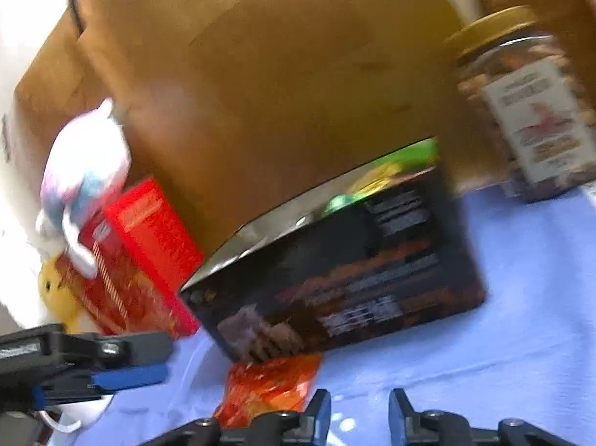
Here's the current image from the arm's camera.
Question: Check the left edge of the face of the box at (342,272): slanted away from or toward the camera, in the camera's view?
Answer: Away

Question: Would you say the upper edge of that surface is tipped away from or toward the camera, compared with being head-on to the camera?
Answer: Toward

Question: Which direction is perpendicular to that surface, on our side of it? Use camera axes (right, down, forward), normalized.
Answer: (-0.33, 0.39, -0.86)

